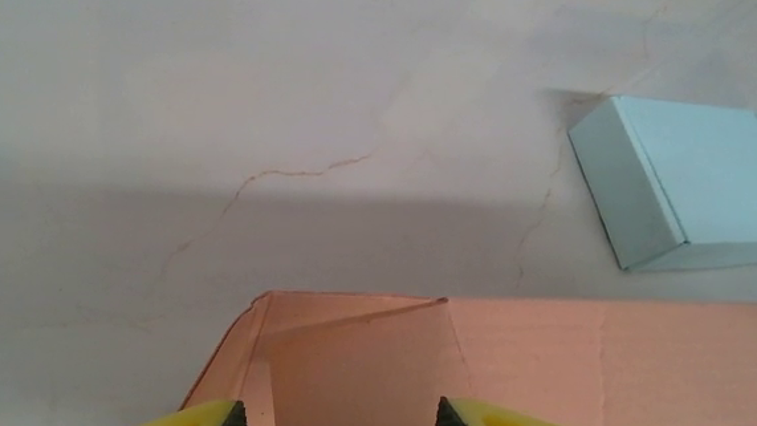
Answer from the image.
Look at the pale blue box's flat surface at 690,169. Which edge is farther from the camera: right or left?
Right.
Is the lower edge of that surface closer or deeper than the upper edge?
Closer.
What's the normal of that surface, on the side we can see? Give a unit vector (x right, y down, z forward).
(0.40, -0.44, -0.80)
